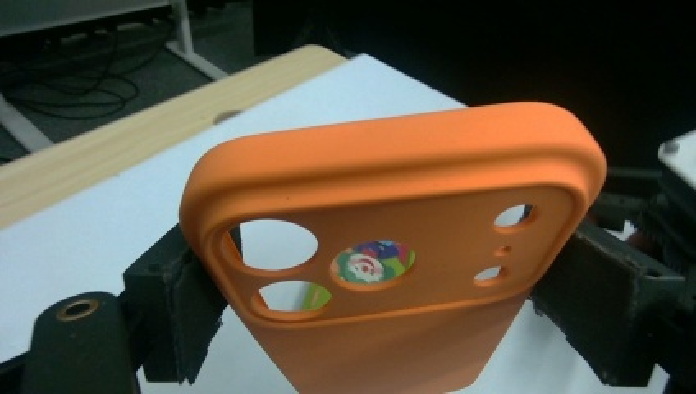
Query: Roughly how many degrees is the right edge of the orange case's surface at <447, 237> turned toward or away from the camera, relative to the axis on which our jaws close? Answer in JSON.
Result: {"direction": "away", "degrees": 5}
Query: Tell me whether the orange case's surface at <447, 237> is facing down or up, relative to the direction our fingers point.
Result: Down
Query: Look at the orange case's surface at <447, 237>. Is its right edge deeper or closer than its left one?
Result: Deeper
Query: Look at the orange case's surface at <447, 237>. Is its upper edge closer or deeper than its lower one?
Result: Closer
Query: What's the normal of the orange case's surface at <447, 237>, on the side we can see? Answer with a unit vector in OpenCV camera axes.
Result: [0.08, 0.69, -0.72]
